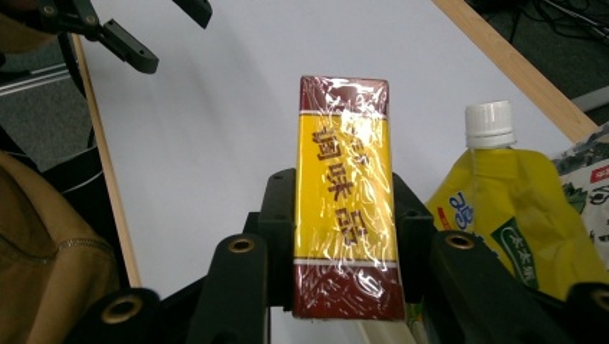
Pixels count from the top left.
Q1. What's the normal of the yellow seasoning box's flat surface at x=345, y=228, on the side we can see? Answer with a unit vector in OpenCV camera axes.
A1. (-0.01, -0.33, -0.94)

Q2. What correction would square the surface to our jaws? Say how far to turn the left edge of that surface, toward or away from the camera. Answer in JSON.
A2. {"turn": "toward", "degrees": 1}

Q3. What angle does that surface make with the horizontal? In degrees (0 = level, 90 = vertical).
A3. 7°.

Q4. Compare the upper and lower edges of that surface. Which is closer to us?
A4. Lower.

